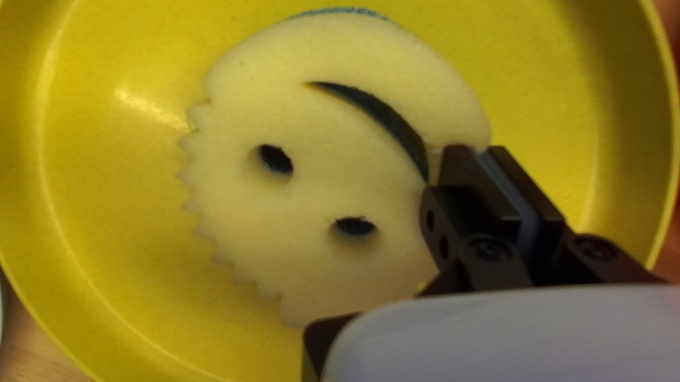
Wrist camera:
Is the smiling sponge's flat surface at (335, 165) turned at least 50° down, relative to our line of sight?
no
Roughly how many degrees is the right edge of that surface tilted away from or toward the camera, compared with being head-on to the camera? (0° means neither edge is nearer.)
7° toward
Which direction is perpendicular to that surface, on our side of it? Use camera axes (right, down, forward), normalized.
[-0.11, 0.47, -0.88]
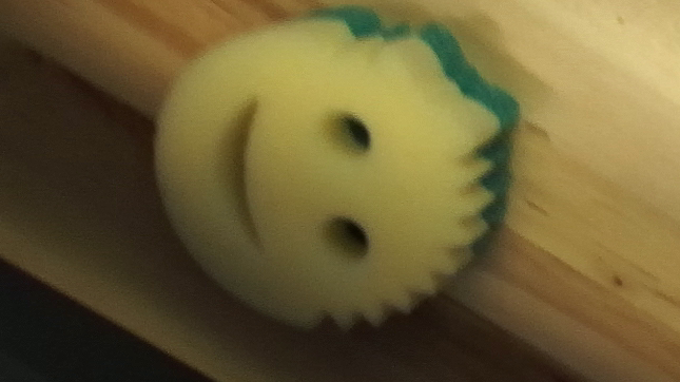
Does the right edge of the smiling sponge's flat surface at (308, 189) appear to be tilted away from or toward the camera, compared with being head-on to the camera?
toward
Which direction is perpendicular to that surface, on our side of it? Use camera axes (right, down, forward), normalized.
[-0.43, 0.32, -0.84]
